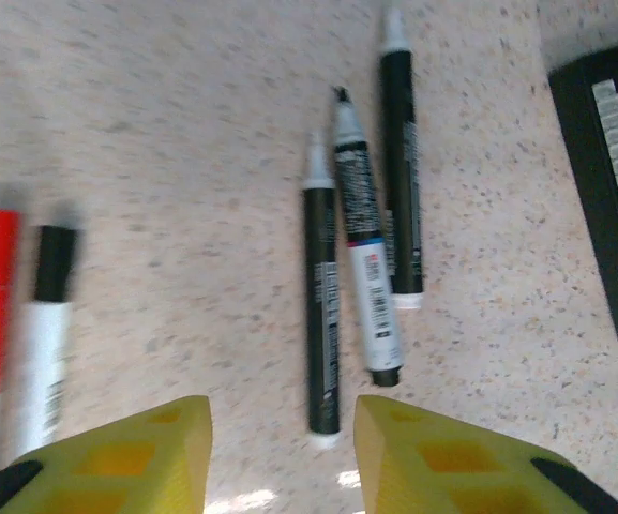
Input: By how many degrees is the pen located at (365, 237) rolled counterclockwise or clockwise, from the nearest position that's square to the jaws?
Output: 10° counterclockwise.
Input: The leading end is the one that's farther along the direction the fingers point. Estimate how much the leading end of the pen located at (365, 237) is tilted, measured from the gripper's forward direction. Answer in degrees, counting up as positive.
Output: 65
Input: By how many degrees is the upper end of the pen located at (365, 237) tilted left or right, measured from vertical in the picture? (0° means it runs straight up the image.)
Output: 9° left.
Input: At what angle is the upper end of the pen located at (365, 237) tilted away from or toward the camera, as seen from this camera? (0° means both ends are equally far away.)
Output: 0°.
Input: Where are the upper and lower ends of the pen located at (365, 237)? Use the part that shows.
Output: (341, 87) and (389, 386)
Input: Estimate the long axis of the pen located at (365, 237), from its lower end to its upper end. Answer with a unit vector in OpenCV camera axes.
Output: [-0.16, -0.99, -0.03]
